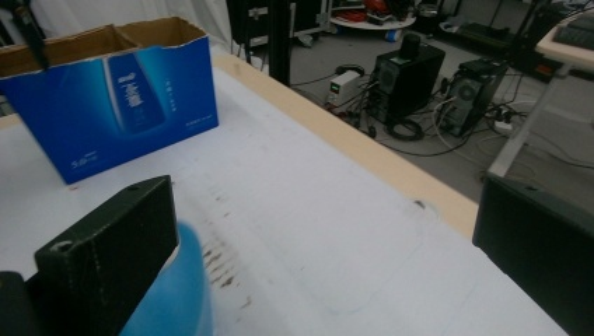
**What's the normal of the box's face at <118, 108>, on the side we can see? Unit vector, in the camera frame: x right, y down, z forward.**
(0.63, 0.56, -0.53)

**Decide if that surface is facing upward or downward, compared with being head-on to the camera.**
down

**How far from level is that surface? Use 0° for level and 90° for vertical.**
89°

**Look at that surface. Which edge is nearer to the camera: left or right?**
left

